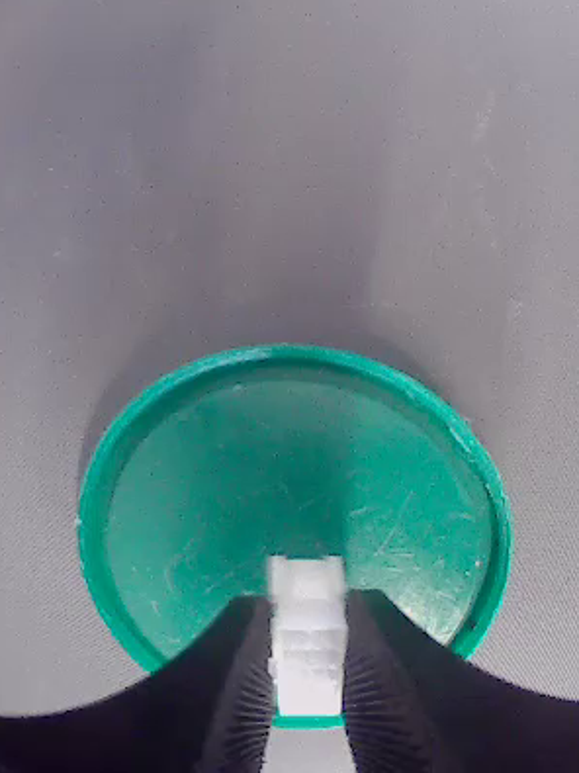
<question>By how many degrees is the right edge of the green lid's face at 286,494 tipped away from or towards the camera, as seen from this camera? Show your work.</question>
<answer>Normal (right, down, forward): (-0.05, -0.05, -1.00)
Result: Towards the camera by 3°</answer>
